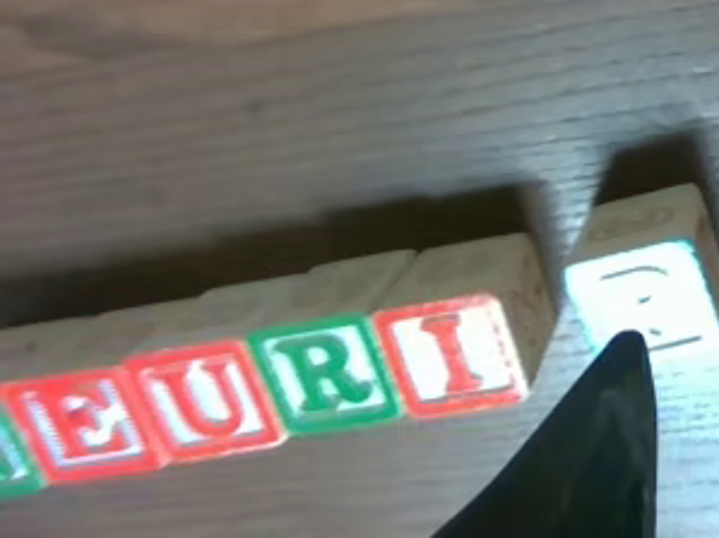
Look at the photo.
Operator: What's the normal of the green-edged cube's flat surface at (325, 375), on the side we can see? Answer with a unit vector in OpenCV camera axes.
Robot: [-0.41, 0.47, -0.78]
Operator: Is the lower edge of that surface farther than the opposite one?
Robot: Yes
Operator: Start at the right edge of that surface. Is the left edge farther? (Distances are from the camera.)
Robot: Yes
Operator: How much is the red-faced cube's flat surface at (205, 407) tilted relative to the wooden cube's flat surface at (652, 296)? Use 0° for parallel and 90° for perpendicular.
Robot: 2°
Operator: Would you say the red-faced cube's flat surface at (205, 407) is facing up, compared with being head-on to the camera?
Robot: No
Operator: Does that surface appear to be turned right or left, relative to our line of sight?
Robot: Left
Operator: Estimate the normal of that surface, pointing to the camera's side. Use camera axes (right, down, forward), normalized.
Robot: [-0.40, 0.48, -0.78]
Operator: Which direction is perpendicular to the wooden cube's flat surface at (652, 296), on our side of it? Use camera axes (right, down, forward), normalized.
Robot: [-0.38, 0.47, -0.80]
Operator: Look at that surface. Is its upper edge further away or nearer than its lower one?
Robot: Nearer
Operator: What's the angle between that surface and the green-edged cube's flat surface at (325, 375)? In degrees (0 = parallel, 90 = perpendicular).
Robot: 1°
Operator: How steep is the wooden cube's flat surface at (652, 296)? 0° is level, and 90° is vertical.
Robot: 2°
